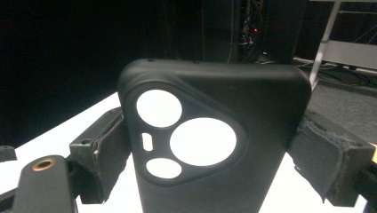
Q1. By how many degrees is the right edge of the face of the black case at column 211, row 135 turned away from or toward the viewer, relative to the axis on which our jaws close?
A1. 0 degrees

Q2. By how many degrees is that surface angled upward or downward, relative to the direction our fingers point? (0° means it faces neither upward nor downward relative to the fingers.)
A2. 8 degrees down

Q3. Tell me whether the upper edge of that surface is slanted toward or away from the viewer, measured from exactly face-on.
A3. toward

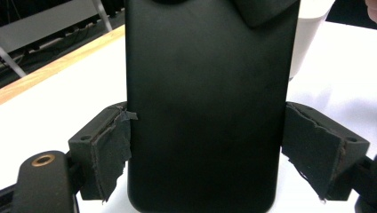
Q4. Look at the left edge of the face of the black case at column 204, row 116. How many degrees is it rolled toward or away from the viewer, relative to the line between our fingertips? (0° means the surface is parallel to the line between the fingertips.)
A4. 3 degrees away

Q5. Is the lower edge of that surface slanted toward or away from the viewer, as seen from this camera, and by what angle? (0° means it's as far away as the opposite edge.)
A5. 13 degrees away

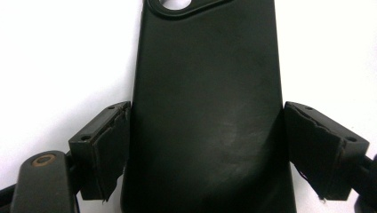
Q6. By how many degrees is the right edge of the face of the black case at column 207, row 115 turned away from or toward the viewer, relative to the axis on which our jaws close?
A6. 0 degrees

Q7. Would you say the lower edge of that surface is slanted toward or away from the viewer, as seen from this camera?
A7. toward

